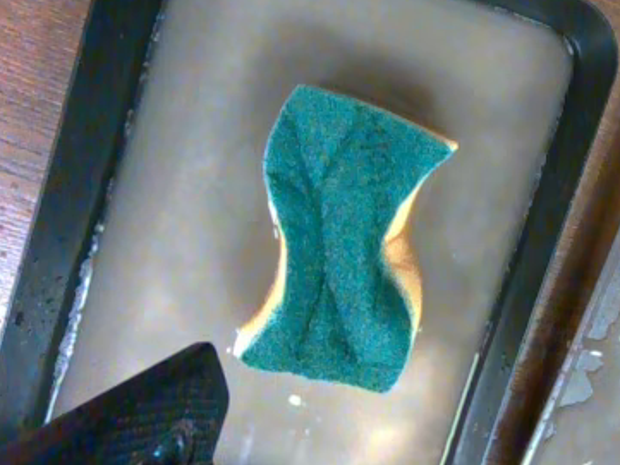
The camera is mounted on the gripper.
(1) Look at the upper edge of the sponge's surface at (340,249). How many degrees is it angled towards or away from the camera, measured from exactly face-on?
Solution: Towards the camera by 14°.
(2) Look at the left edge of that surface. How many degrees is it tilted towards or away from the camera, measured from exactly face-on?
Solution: Away from the camera by 7°.
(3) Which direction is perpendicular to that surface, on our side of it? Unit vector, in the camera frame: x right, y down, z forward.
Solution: x=-0.17, y=0.21, z=-0.96
